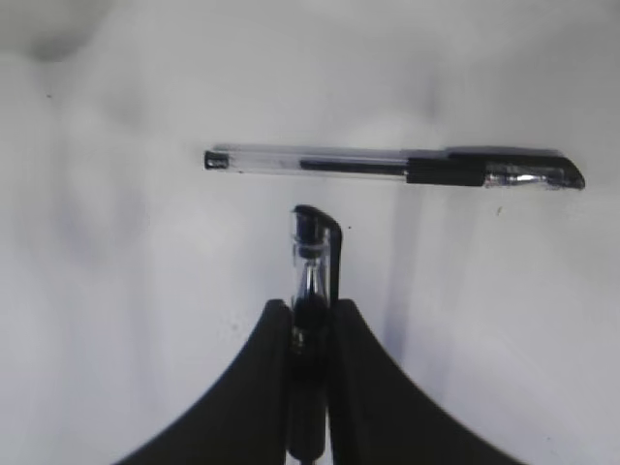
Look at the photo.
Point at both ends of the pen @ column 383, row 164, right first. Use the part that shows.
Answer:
column 586, row 170 and column 204, row 157
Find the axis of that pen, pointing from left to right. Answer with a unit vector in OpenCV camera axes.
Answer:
[0.99, 0.06, -0.13]
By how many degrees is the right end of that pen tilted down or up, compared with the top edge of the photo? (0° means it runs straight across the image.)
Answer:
down by 2°
